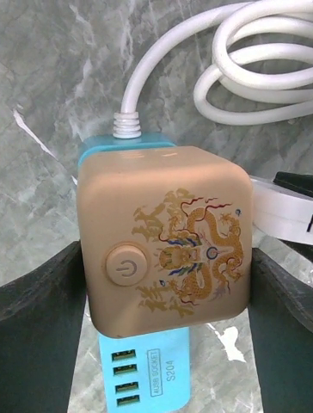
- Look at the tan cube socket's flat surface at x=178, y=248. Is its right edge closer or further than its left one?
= Further
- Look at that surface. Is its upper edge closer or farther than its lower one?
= Closer
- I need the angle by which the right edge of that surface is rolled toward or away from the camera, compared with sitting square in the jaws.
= 12 degrees away
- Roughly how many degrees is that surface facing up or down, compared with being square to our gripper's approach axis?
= 37 degrees up
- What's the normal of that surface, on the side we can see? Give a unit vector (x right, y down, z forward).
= x=0.13, y=0.24, z=-0.96
